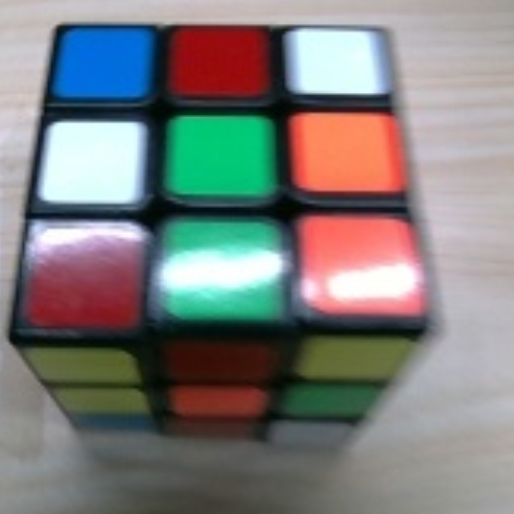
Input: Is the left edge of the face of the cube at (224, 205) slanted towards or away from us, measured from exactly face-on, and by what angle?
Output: towards by 1°
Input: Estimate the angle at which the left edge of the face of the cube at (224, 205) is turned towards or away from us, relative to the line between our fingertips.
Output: away by 1°
